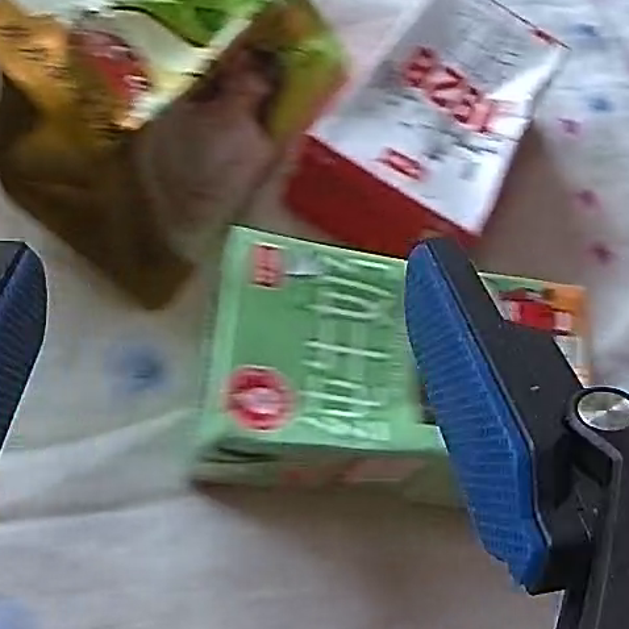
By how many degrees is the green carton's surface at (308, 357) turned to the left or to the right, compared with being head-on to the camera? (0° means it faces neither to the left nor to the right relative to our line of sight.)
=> 19° right
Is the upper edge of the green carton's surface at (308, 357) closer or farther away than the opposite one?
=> Farther away
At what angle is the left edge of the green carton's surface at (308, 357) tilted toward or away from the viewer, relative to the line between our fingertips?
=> 11° toward
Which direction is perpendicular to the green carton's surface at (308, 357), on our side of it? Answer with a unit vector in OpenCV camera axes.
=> x=0.30, y=-0.40, z=-0.87
